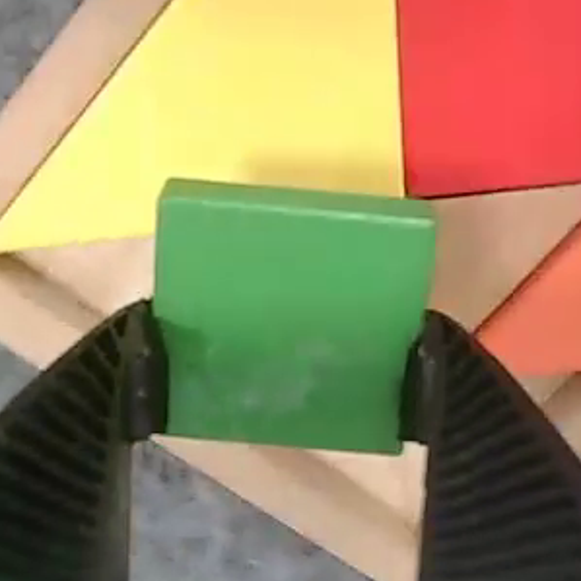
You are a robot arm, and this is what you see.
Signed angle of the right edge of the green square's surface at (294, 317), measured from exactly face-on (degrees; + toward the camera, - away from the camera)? 1
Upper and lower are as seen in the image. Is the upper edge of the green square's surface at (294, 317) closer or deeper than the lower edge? Closer.
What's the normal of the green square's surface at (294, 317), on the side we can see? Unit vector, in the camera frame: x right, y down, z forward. [-0.03, 0.36, -0.93]
